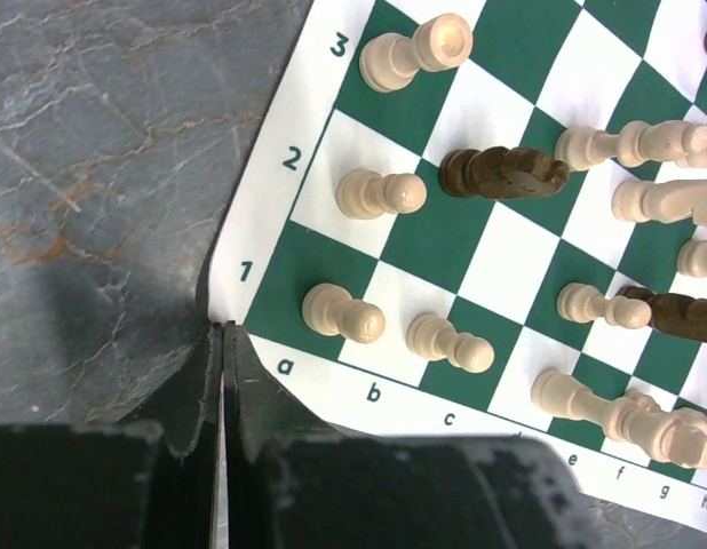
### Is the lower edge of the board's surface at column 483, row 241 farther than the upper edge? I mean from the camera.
Yes

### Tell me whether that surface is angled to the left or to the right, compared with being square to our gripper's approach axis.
To the right

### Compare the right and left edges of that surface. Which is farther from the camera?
The right edge

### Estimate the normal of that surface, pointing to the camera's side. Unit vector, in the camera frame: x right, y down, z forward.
(0.53, 0.16, -0.83)

